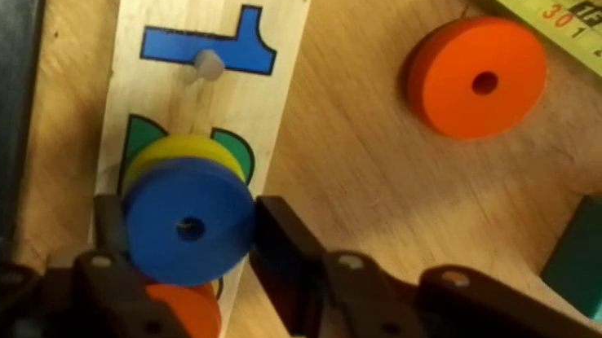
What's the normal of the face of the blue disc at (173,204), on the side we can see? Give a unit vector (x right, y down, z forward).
(0.33, 0.32, -0.89)
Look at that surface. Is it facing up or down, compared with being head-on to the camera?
down
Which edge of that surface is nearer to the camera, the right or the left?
left
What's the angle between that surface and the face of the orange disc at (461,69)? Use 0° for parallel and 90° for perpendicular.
6°
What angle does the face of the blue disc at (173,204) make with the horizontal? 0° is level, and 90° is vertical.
6°
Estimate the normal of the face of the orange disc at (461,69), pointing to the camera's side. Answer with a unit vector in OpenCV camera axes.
(0.28, 0.40, -0.87)
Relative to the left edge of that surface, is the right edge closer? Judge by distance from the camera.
no
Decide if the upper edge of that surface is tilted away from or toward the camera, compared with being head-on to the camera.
toward
